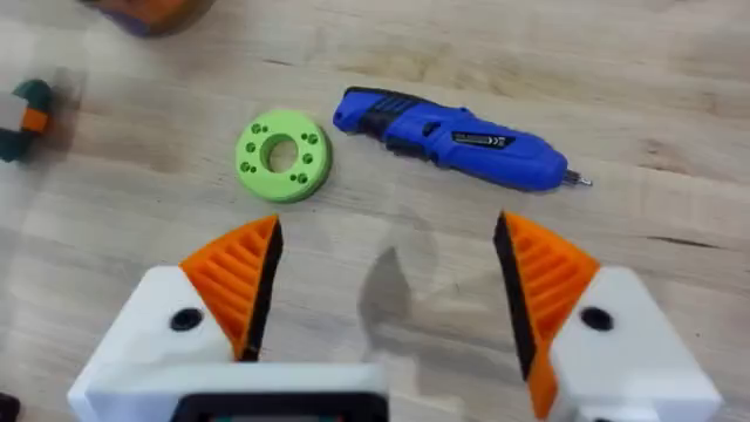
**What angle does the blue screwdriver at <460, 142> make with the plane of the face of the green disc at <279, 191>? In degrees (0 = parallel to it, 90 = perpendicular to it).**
2°

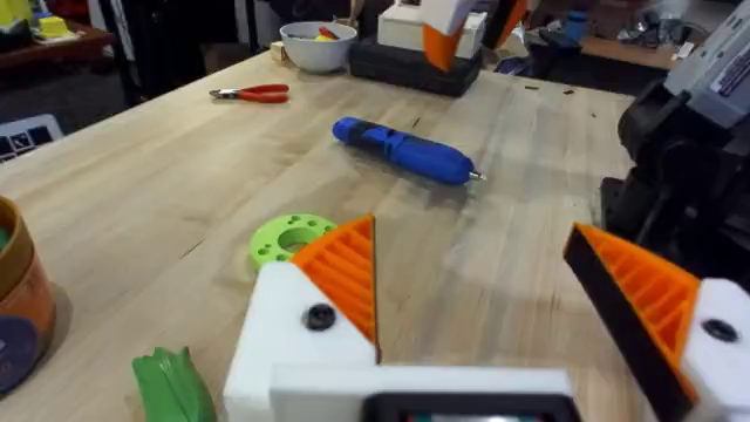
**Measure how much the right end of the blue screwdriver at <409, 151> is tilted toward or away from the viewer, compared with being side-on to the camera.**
28° toward

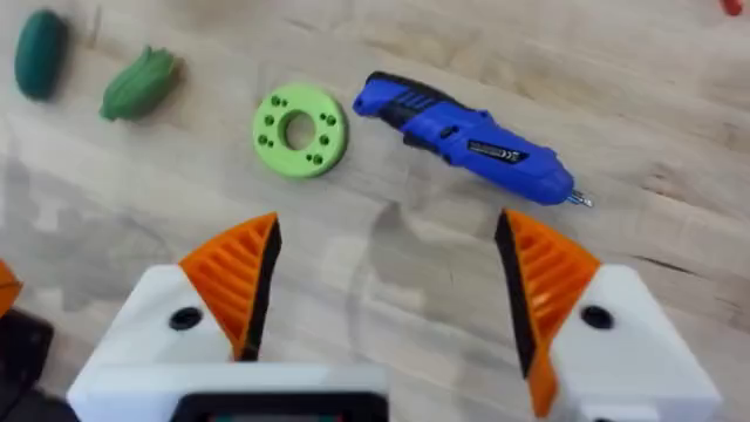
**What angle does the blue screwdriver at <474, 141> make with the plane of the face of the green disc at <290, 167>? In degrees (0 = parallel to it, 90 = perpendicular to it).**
2°

